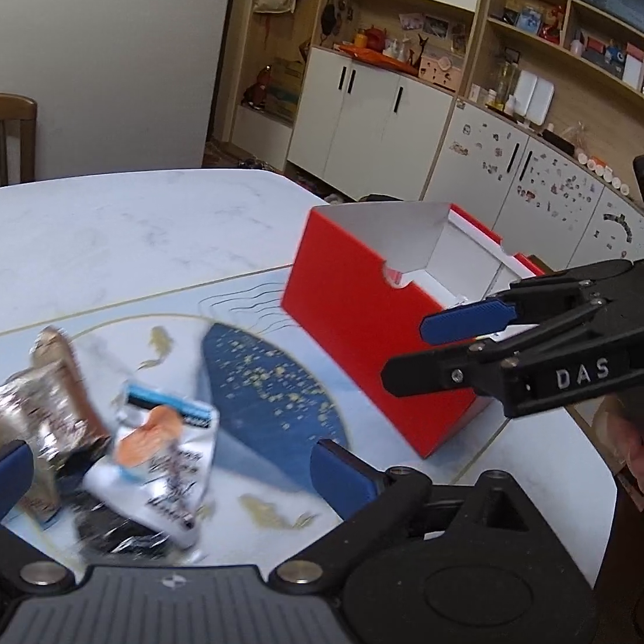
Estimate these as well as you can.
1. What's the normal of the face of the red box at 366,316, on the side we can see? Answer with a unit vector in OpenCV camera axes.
[-0.69, 0.20, -0.70]
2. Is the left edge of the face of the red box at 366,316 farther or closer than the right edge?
farther
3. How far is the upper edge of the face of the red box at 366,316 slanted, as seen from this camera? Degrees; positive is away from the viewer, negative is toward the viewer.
-14
